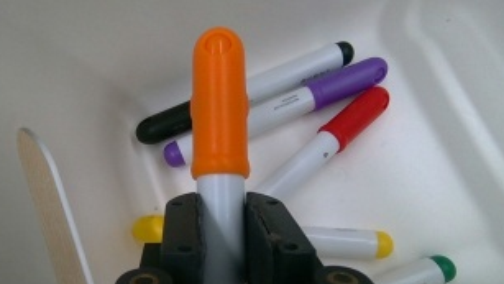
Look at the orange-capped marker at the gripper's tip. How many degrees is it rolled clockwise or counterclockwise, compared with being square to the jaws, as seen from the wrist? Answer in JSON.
{"direction": "clockwise", "degrees": 2}
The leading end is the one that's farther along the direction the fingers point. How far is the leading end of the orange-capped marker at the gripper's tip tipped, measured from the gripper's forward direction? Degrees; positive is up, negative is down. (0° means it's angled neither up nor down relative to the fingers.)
65
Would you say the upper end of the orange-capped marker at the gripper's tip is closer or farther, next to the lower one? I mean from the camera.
farther
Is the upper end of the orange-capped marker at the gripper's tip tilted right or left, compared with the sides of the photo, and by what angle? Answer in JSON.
{"direction": "right", "degrees": 1}
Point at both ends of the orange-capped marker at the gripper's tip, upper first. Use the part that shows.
x=222, y=26 and x=220, y=178
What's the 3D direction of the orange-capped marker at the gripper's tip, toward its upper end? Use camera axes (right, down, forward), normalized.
(0.00, -0.96, 0.27)
